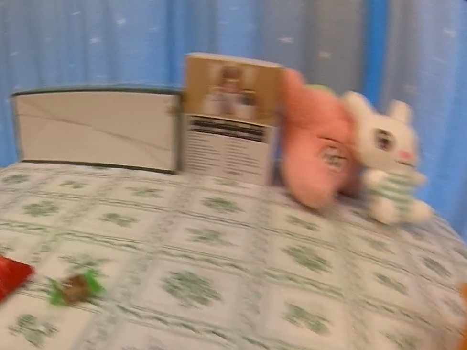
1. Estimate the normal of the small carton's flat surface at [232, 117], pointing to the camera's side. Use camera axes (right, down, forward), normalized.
(-0.09, 0.27, -0.96)
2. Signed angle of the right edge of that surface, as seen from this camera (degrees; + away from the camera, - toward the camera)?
-5
